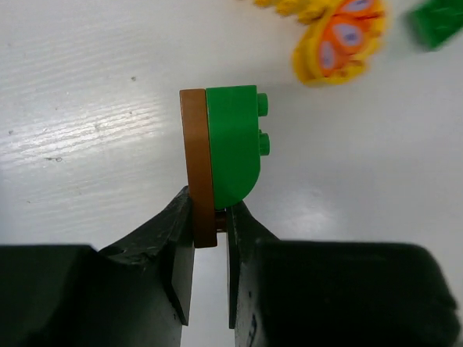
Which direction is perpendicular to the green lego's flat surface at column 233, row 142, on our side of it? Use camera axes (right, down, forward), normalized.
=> [0.10, 0.25, -0.96]
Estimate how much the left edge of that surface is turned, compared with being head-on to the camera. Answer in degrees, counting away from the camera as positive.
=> -6
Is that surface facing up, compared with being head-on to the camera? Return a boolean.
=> false
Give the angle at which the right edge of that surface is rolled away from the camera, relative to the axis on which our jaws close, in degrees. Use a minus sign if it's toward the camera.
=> 5
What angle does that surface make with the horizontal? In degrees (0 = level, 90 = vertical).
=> 5 degrees
